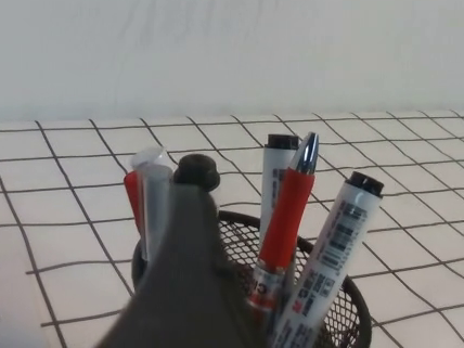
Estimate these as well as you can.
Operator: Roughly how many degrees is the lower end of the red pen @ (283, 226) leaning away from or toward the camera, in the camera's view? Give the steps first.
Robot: Ends: lower (256, 324); upper (310, 132)
Axis, upper to lower (right, down, forward): [-0.27, 0.94, 0.19]
Result: 14° away
